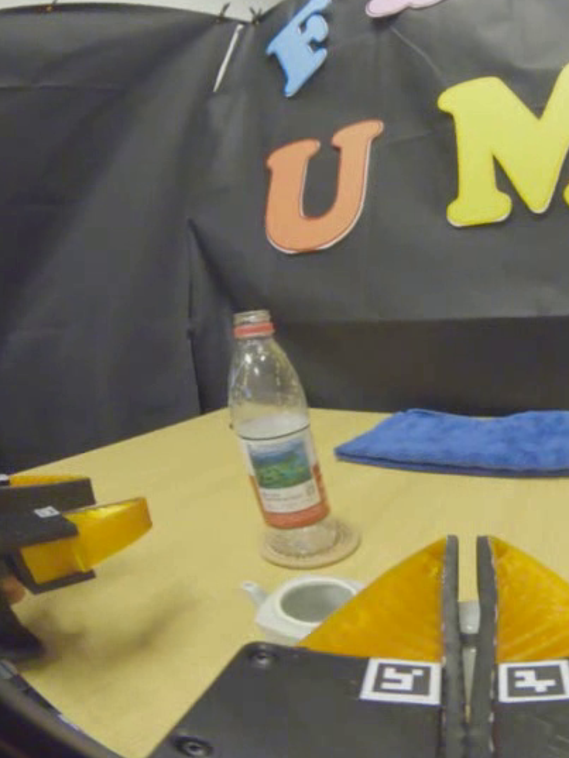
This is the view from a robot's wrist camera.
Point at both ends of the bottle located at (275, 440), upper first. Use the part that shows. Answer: (248, 311) and (316, 566)
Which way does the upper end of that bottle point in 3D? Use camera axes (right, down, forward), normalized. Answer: x=-0.18, y=-0.98, z=-0.10
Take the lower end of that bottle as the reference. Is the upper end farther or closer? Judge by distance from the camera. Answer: closer
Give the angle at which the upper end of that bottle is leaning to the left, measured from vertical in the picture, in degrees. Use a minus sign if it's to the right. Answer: 15
